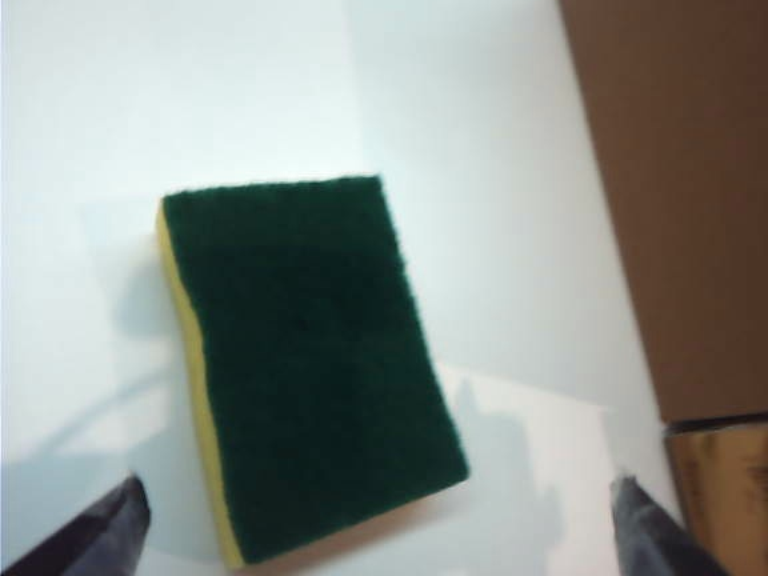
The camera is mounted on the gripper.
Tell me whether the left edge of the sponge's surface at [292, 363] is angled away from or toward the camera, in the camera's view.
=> toward
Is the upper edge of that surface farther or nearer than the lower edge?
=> farther
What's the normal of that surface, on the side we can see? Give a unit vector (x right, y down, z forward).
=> (0.39, -0.29, -0.88)
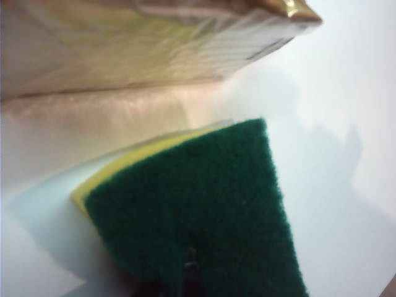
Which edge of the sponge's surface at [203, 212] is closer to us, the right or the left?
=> left
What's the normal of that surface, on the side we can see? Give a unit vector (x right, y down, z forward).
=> (0.39, -0.08, -0.92)
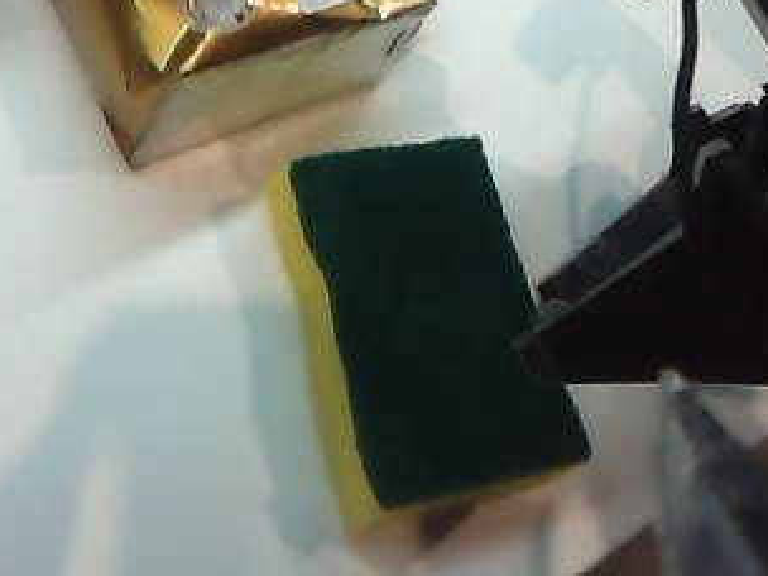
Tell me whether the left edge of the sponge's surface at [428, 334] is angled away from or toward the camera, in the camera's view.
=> toward
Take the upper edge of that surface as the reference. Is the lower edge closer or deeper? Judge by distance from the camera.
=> closer
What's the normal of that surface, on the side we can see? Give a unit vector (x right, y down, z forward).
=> (0.36, -0.33, -0.87)
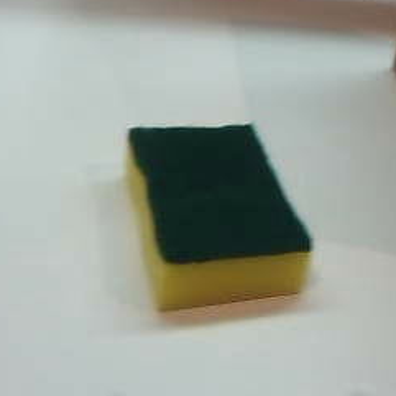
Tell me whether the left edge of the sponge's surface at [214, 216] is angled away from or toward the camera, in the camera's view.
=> toward
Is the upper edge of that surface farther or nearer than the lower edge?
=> farther
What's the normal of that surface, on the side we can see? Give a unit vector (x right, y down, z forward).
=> (0.10, -0.78, -0.61)
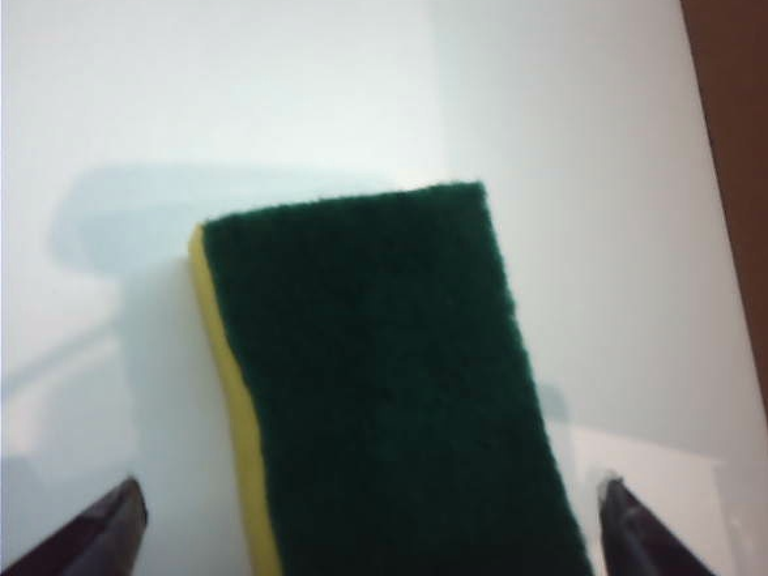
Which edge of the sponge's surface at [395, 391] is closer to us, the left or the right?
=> left
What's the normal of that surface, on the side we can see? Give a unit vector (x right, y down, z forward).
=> (0.39, -0.17, -0.90)
